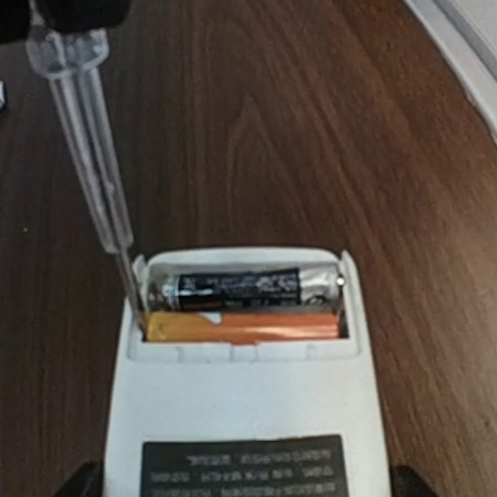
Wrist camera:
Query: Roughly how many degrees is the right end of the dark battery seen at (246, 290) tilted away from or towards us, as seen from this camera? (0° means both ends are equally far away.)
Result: 4 degrees towards
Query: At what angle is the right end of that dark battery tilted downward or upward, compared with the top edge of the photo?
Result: 2 degrees up
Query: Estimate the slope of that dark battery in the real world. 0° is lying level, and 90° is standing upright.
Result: 15 degrees
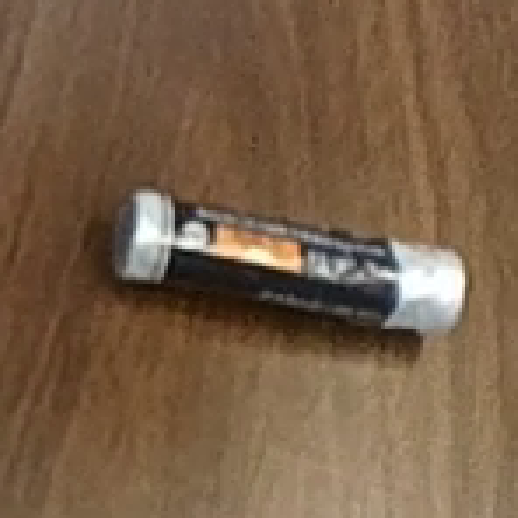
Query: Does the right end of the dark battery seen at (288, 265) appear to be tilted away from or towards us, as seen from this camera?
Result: away
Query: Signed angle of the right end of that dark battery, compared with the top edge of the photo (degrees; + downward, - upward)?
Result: 11
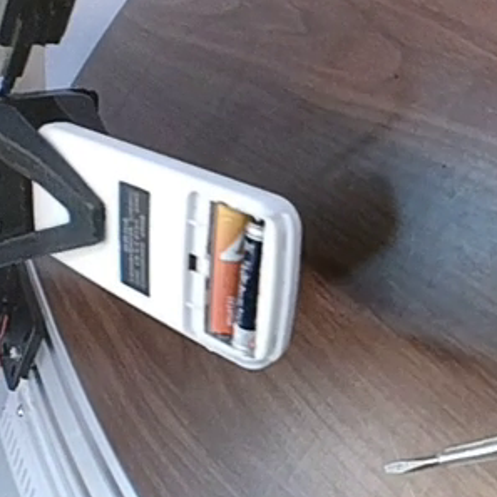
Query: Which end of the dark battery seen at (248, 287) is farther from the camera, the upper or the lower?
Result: lower
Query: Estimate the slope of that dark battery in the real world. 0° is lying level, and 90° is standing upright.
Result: 26 degrees
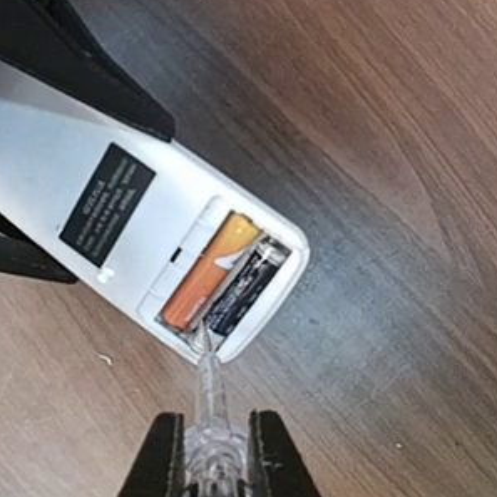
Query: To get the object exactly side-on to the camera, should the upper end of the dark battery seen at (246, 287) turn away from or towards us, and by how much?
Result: turn it 18 degrees away from us
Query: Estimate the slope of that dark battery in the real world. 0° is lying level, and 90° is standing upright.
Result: 22 degrees
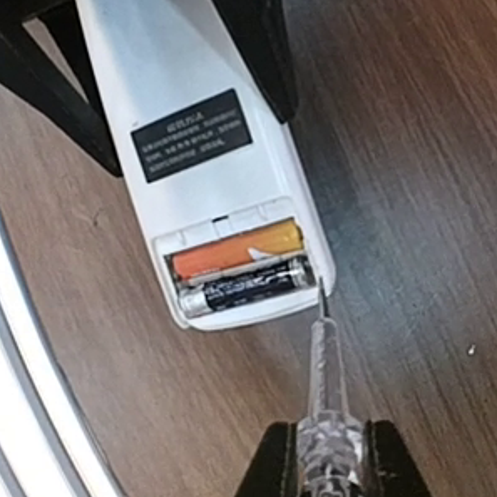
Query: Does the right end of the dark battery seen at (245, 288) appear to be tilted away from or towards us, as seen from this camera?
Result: towards
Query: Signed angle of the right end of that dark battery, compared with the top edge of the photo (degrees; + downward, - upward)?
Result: -16
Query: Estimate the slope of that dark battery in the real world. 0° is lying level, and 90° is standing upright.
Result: 15 degrees
